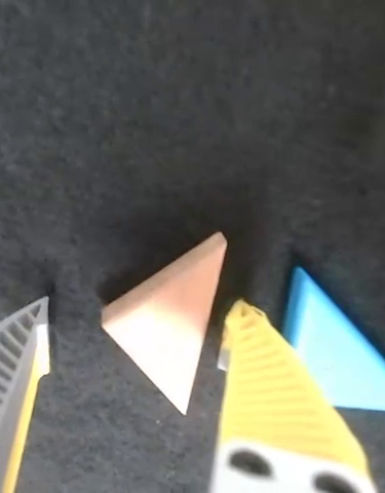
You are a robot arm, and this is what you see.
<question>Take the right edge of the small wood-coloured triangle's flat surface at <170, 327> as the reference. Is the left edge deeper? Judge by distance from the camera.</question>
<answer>No.</answer>
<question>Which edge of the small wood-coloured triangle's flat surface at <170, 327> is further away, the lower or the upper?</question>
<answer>The lower edge.</answer>
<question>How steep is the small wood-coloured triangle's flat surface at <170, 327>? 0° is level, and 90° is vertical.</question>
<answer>6 deg.</answer>
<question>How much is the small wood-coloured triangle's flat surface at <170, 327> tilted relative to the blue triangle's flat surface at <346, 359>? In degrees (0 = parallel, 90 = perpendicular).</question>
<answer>4 deg.</answer>
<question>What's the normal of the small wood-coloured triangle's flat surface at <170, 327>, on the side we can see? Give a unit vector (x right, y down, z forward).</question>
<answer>[0.23, 0.40, -0.89]</answer>
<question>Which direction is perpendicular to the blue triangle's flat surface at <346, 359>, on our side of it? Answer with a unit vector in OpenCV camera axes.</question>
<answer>[0.17, 0.38, -0.91]</answer>
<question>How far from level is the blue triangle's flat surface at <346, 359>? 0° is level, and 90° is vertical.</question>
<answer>3 deg.</answer>
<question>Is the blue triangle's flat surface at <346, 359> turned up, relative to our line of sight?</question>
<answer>No.</answer>
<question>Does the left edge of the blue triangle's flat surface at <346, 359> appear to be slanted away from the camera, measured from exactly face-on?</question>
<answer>No.</answer>
